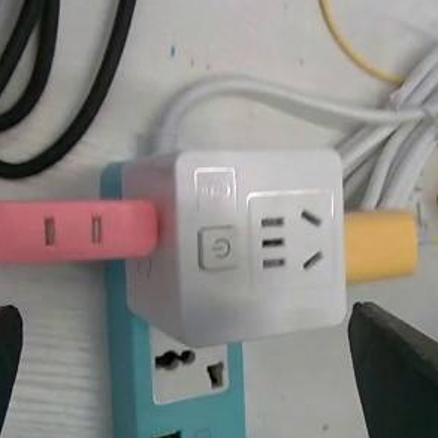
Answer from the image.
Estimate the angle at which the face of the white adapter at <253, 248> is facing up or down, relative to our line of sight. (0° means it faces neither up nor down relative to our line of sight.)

down by 6 degrees

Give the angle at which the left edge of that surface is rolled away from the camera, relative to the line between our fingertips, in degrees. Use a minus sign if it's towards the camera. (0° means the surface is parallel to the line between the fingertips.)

-25

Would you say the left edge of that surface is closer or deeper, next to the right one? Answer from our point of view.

closer

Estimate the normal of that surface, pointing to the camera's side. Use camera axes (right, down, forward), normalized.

[0.43, 0.04, -0.90]

